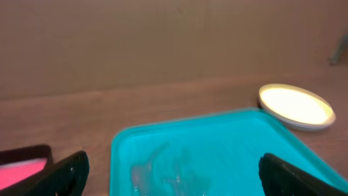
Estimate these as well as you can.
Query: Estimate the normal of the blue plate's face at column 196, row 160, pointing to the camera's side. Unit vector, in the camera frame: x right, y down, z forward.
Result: (0.03, -0.84, -0.55)
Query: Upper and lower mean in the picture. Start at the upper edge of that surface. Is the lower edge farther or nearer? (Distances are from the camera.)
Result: Nearer
